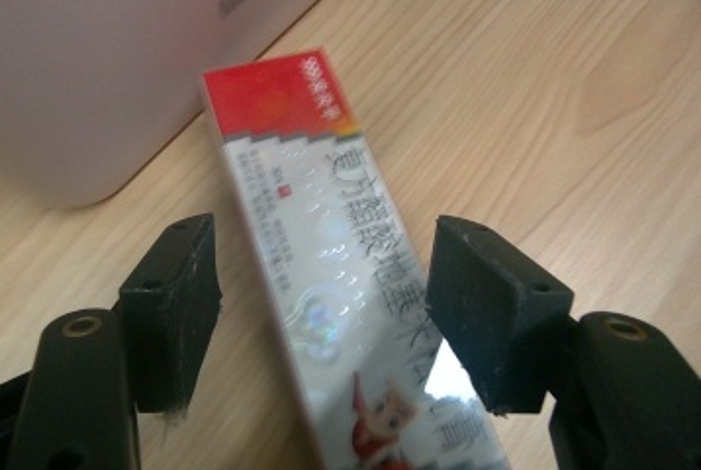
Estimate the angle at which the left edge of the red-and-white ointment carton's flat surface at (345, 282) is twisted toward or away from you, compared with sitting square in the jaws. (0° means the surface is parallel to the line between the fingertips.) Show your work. Normal (right, down, forward): x=0.12, y=-0.34, z=-0.93
Line between the fingertips: x=0.99, y=0.00, z=0.15
Result: Away from me by 1 degree.
